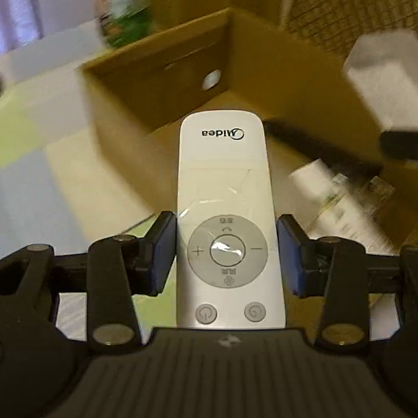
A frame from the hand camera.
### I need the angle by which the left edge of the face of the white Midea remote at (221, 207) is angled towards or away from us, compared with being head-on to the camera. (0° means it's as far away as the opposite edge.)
Away from us by 2 degrees.

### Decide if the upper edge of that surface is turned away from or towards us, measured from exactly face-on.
Away from us.

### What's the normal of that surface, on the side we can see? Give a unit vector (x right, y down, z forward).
x=-0.06, y=-0.46, z=-0.89

